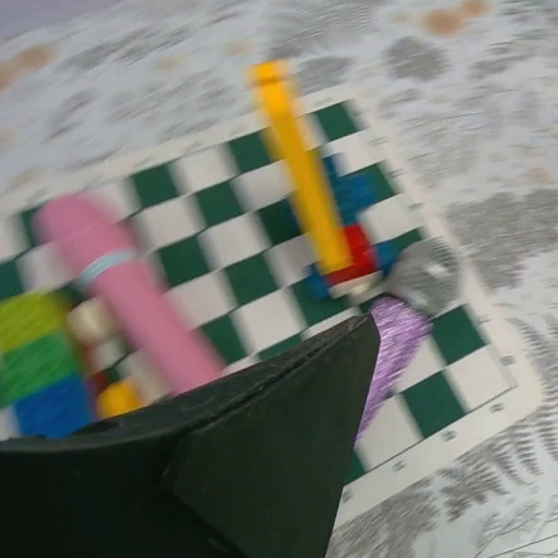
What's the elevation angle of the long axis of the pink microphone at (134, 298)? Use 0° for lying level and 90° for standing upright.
6°
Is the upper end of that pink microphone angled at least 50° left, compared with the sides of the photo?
Nope
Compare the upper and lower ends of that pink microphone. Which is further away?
The upper end
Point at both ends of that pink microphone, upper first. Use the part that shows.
(55, 199) and (204, 387)
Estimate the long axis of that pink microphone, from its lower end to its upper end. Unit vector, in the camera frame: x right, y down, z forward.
x=-0.56, y=-0.72, z=0.40
